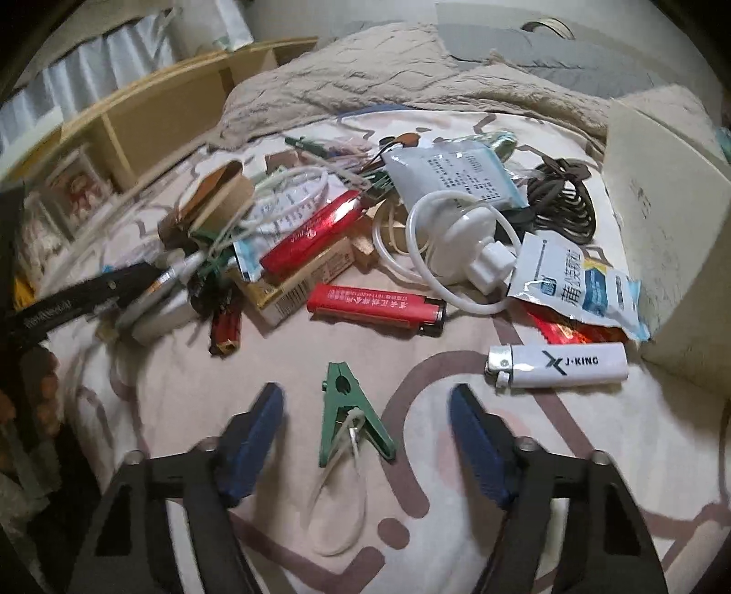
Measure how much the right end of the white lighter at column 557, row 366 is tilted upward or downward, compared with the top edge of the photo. 3 deg upward
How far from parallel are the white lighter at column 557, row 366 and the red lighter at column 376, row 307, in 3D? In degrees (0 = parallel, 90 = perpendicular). 11 deg
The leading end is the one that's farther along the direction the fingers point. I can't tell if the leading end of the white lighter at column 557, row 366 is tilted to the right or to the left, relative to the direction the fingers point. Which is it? to the left
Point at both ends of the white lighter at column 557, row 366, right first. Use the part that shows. column 628, row 360 and column 485, row 368
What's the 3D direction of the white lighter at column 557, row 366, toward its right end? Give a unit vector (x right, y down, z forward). (0.95, -0.04, -0.32)
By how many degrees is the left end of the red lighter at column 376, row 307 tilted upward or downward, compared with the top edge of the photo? 9 deg upward
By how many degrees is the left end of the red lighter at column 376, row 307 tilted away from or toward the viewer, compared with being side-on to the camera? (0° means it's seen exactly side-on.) 21 deg away from the viewer
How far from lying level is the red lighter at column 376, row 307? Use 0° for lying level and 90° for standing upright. 1 deg
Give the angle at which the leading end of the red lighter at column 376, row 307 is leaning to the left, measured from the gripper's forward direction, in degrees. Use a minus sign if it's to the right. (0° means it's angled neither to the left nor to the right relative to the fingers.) 67
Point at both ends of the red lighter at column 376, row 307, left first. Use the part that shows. column 308, row 296 and column 444, row 318
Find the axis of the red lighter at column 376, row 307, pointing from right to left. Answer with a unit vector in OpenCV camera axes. (-0.92, -0.13, 0.37)
